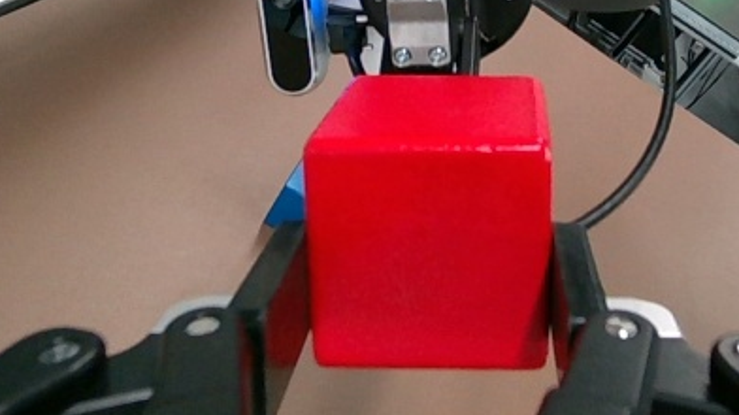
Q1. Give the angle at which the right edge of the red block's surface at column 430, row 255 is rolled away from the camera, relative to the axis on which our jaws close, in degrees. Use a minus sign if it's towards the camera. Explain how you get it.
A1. Normal (right, down, forward): x=-0.16, y=0.38, z=-0.91
Line between the fingertips: x=0.99, y=0.00, z=-0.15
Result: -1

